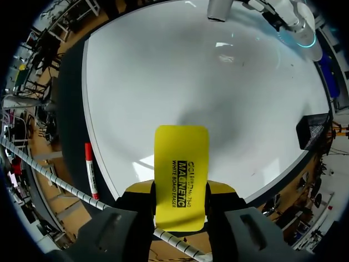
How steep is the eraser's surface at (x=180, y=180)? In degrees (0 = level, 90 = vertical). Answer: 8°
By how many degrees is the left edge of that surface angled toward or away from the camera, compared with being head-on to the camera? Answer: 0°
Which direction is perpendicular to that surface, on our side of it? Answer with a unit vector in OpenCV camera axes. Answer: (-0.05, -0.15, -0.99)
